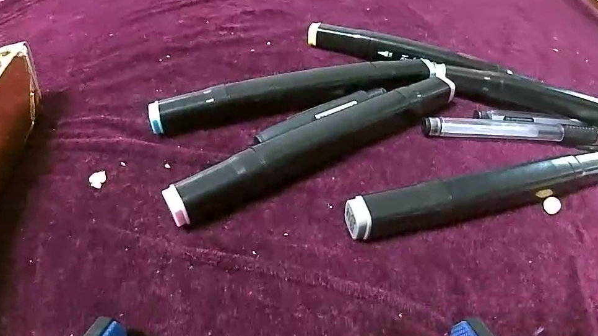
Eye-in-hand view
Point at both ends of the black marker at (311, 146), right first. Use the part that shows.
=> (453, 86) and (170, 213)
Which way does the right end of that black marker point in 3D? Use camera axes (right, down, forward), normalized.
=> x=0.84, y=-0.40, z=0.38
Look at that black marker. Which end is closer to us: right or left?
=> Left
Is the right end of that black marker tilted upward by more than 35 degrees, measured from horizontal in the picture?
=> No
